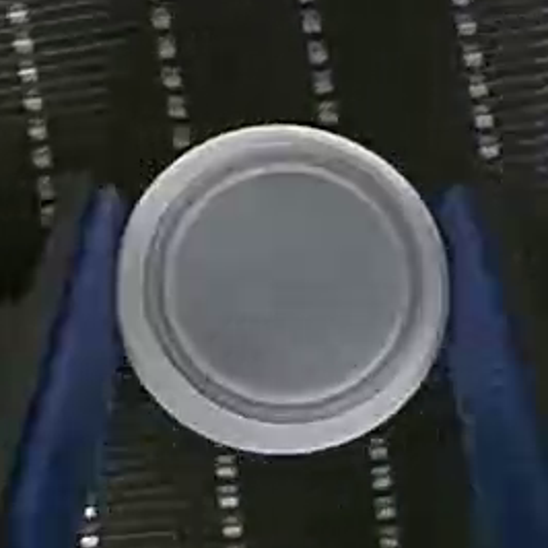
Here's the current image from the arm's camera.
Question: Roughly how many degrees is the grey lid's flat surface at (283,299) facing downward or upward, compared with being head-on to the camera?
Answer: Downward by 4 degrees

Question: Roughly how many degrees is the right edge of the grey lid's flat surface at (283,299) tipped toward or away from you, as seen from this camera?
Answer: Toward me by 3 degrees

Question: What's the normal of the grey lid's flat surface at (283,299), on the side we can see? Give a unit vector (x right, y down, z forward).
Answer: (-0.05, 0.05, -1.00)

